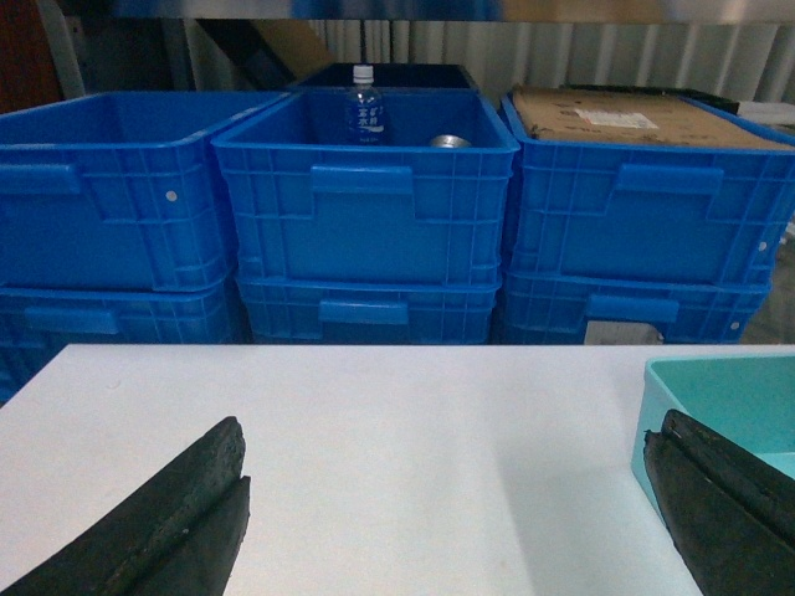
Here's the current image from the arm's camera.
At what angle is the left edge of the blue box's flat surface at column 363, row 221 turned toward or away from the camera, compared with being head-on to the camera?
7° away.
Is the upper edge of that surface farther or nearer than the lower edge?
Nearer.
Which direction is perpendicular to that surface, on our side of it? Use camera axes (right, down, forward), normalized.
[-0.06, 0.53, -0.85]
